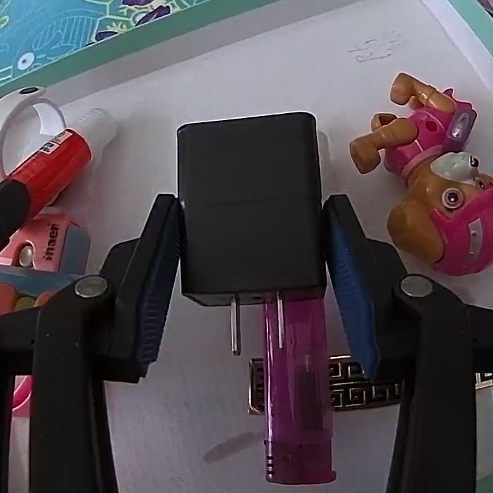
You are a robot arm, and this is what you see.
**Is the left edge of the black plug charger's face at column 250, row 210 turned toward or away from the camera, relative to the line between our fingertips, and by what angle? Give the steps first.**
Normal (right, down, forward): [-0.16, -0.06, -0.99]
Line between the fingertips: [1.00, 0.00, 0.00]
Result: away by 9 degrees

